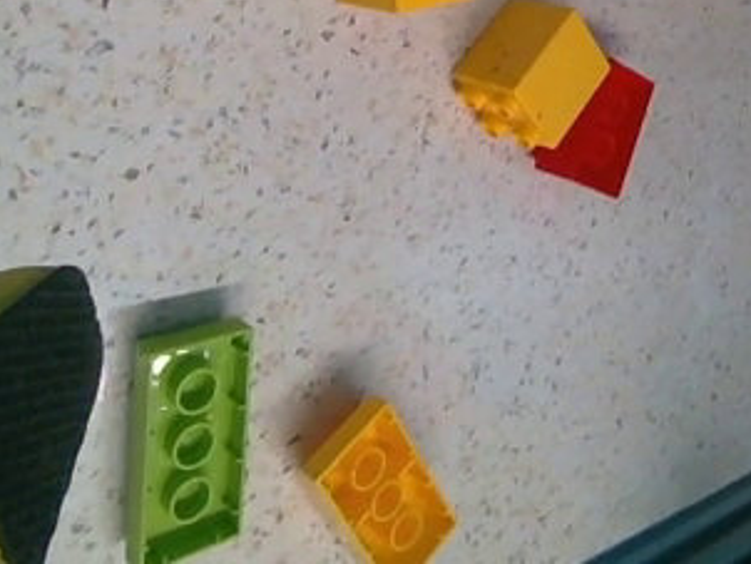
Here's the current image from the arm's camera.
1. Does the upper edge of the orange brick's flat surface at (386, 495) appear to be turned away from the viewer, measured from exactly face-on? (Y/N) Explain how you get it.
Normal (right, down, forward): (0.58, 0.30, -0.76)
Result: N
